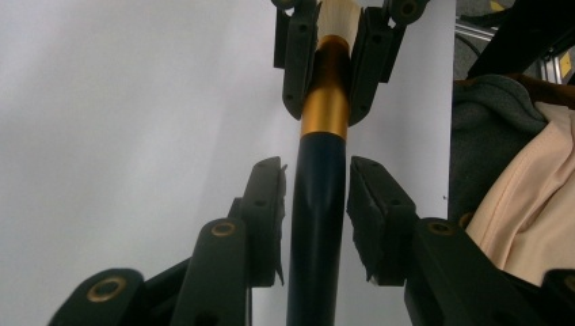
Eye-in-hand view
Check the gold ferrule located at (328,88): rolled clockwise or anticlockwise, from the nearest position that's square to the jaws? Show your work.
Ends: upper (335,35); lower (321,137)
Axis, lower to upper (right, down, forward): x=0.17, y=-0.91, z=0.39
Fingers: x=0.00, y=-0.30, z=0.95
Result: Clockwise
